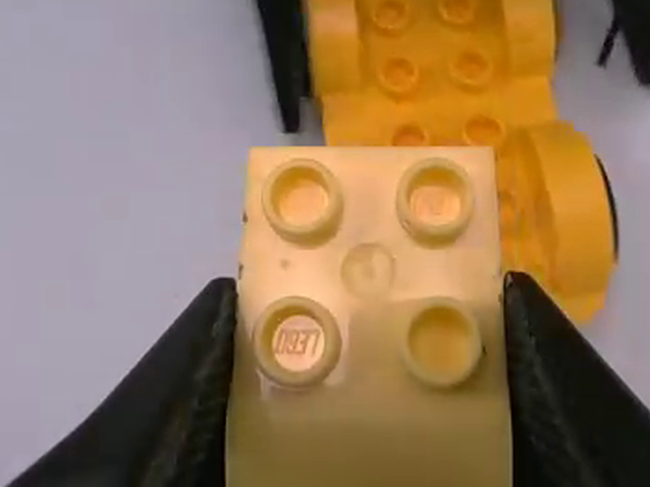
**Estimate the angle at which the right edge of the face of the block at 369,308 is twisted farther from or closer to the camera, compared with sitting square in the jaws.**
1° closer to the camera

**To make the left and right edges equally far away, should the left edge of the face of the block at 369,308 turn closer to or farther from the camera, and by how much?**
Turn it 2° closer to the camera

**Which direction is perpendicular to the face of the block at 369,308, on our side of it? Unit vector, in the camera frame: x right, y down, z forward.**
(-0.09, -0.15, -0.98)

